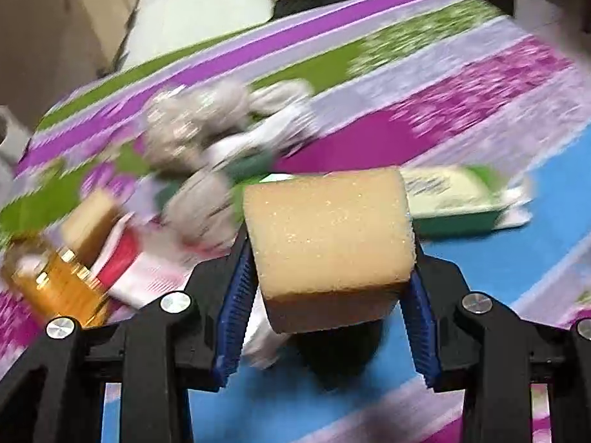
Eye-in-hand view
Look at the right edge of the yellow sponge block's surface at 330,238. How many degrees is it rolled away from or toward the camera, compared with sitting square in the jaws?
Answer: 4 degrees away
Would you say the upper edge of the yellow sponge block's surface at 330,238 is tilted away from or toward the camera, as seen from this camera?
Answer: away
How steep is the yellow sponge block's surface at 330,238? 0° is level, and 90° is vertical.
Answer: 22 degrees
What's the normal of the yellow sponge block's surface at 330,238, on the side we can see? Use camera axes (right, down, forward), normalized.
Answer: [0.01, -0.31, -0.95]
